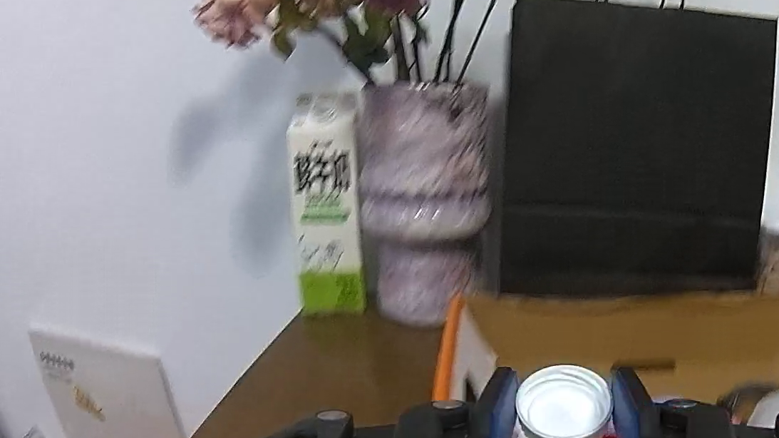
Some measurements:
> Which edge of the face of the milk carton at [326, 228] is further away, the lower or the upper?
the lower edge
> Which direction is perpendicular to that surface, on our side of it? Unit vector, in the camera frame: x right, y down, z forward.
[-0.04, 0.24, -0.97]
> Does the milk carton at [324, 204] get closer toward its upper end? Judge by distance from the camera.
yes
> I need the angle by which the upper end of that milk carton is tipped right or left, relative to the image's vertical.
4 degrees left
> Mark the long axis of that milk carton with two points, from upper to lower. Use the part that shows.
[320, 93] and [335, 314]
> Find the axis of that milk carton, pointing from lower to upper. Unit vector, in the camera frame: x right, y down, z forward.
[-0.05, -0.97, -0.22]
